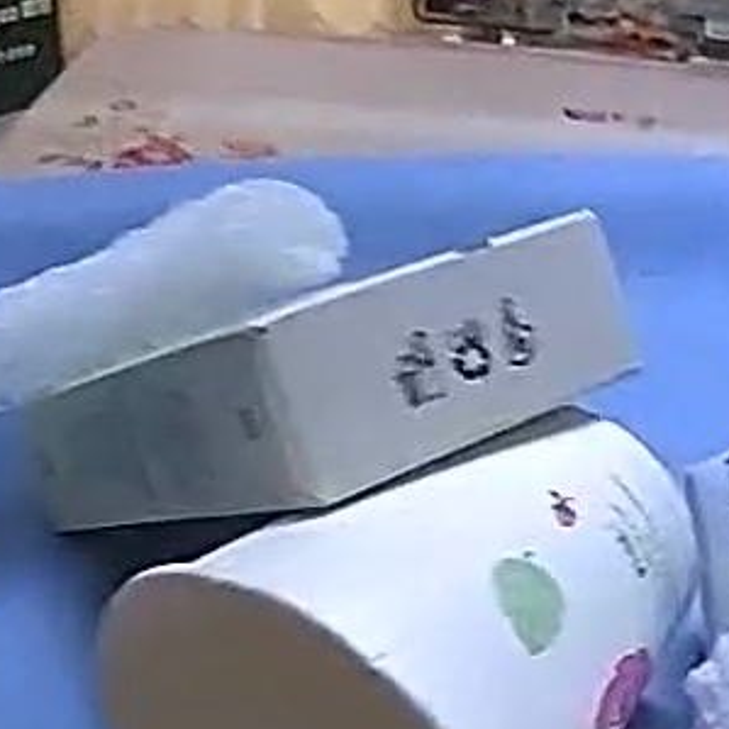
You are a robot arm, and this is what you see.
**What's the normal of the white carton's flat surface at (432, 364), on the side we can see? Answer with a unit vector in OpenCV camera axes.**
x=0.47, y=-0.15, z=-0.87

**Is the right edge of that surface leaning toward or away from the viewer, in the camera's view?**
away

